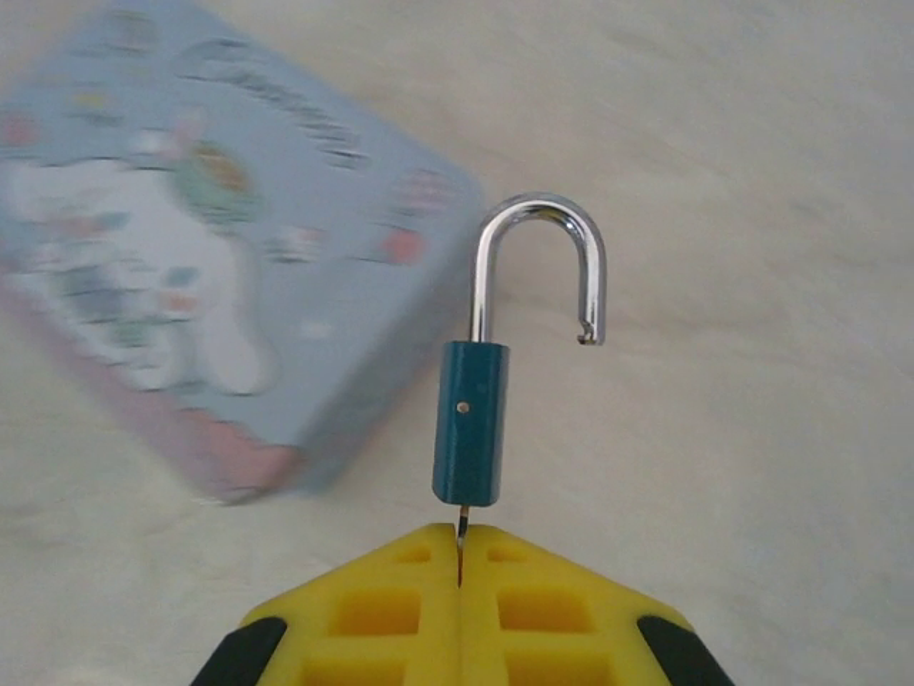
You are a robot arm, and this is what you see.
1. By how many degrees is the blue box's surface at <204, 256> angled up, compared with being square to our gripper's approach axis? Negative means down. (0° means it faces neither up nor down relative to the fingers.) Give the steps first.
Normal (right, down, forward): [-0.07, -0.25, -0.97]
Fingers: [-0.01, -0.44, 0.90]
Result: 41
